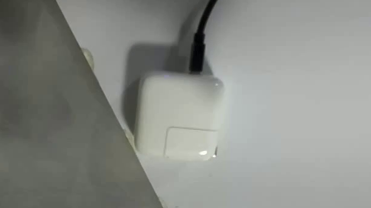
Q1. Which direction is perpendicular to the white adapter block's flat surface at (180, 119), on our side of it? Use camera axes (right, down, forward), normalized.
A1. [0.05, 0.14, -0.99]

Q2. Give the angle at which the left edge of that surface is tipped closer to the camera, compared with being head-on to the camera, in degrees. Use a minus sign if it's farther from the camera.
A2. 2

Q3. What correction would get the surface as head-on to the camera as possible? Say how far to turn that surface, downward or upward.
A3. turn it 10° upward

